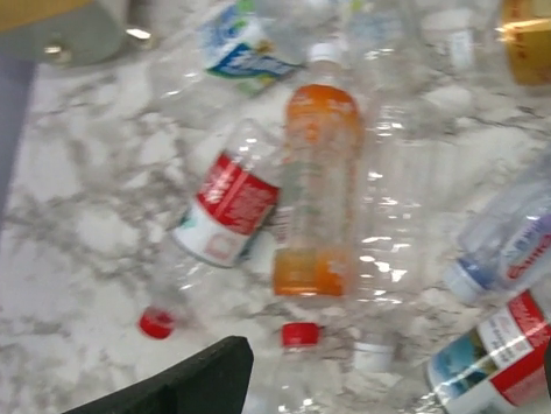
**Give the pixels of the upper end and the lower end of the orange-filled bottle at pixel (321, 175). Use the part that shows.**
(331, 43) and (312, 297)

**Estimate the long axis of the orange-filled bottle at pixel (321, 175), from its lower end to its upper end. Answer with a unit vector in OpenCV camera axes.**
[0.10, -0.97, 0.24]

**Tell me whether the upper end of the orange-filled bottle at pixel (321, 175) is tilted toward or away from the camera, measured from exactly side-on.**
away

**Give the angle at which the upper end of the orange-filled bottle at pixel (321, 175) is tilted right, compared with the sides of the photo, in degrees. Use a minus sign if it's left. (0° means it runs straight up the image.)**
4

